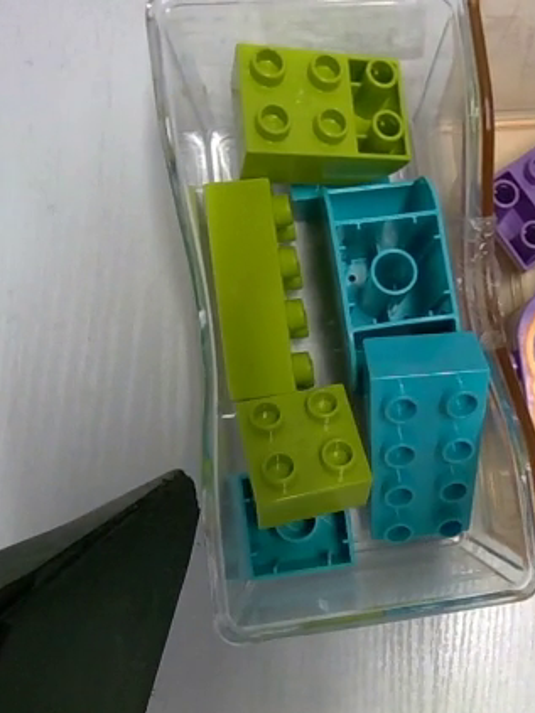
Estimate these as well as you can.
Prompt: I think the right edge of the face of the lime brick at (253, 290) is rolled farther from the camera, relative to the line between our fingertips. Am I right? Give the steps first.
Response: Normal (right, down, forward): x=0.01, y=-0.16, z=-0.99
Line between the fingertips: x=0.98, y=0.00, z=-0.20
Result: yes

